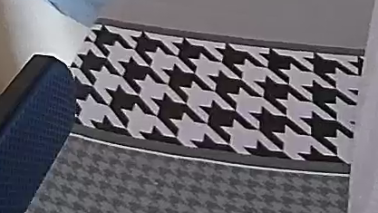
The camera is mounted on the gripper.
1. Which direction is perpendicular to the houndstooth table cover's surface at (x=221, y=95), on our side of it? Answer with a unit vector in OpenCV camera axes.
[-0.03, -0.70, -0.71]
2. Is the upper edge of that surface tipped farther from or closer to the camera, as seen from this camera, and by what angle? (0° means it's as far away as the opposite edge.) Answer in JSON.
{"direction": "farther", "degrees": 46}
